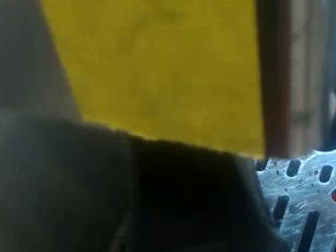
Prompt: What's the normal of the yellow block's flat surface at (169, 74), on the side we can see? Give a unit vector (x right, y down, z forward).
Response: [-0.45, 0.49, -0.75]

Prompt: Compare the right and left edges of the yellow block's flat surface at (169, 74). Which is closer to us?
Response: right

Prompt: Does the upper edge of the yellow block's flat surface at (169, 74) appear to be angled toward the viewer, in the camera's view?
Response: yep

